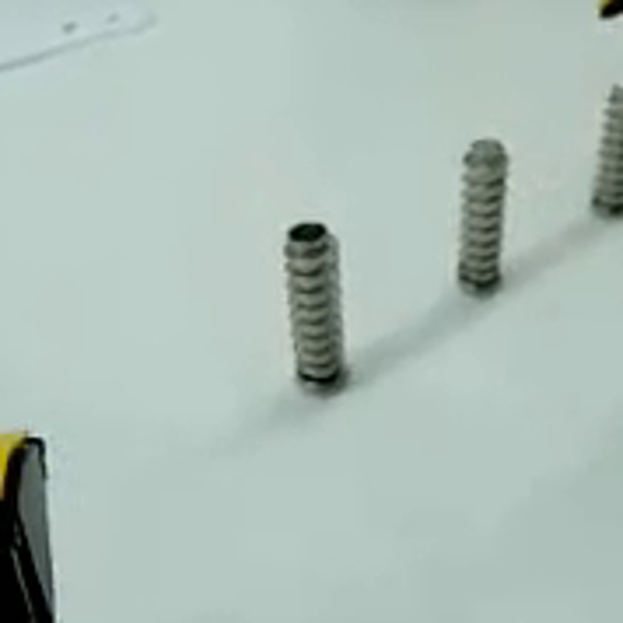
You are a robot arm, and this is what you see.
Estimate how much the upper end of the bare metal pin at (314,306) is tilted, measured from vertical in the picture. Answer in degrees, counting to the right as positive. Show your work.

Ends: upper (308,222); lower (322,390)
Result: -5

